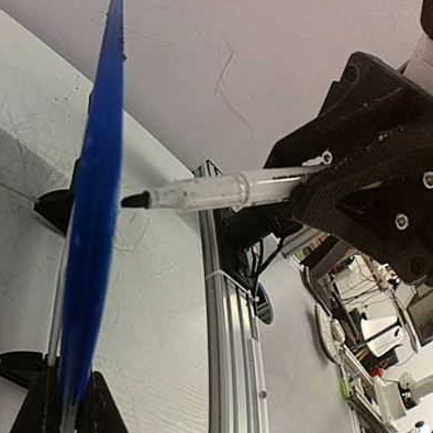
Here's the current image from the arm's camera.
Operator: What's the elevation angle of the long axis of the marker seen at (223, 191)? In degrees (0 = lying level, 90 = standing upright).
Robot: 32 degrees
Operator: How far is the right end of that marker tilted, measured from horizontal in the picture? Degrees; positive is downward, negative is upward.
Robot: -8
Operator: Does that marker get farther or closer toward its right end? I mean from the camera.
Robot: Farther
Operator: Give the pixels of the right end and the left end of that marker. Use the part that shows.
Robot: (326, 177) and (121, 205)
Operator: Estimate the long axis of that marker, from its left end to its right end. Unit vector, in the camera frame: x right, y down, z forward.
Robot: [0.82, -0.13, 0.56]
